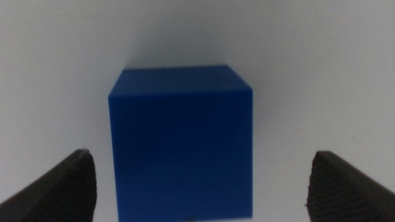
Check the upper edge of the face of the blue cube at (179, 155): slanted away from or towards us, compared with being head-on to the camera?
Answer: towards
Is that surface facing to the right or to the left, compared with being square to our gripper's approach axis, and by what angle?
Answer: 2° right
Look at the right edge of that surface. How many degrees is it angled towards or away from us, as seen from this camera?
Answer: 1° away
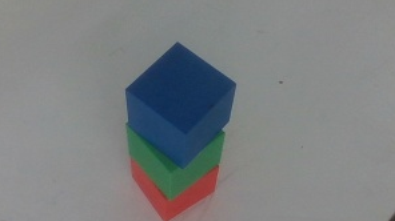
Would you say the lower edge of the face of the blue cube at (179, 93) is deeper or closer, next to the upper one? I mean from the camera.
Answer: closer
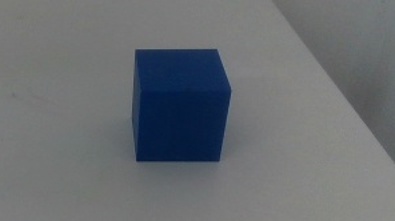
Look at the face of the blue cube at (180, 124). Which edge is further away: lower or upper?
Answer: lower
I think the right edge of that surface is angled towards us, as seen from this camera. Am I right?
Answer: no
